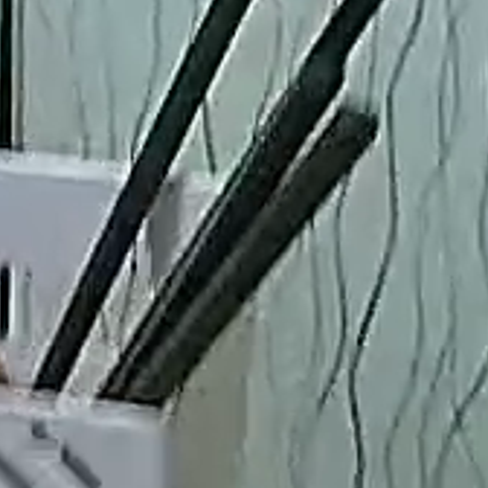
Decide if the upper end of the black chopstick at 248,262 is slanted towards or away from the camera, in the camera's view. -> towards
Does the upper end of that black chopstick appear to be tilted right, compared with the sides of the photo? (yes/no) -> yes
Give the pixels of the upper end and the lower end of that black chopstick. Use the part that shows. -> 372,110 and 125,414
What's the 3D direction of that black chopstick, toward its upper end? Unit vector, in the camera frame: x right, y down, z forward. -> (0.43, -0.55, -0.72)
